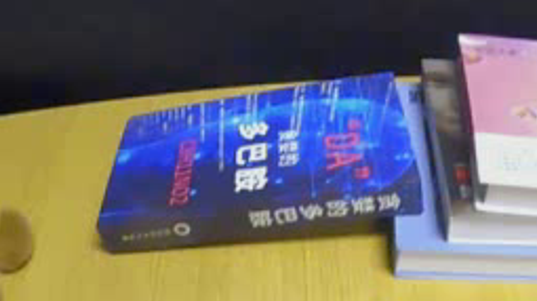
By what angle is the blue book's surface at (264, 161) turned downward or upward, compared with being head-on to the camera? 51 deg upward.
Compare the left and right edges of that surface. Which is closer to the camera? The right edge.
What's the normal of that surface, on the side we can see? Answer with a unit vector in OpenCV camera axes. [-0.21, -0.77, -0.60]
